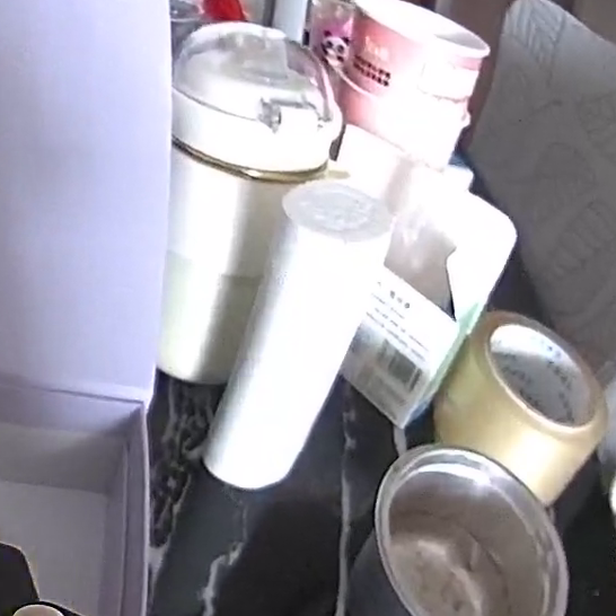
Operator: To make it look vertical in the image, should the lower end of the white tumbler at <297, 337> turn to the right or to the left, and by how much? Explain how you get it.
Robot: Ends: lower <231, 484>; upper <351, 185>
Result: turn it to the right by 22 degrees
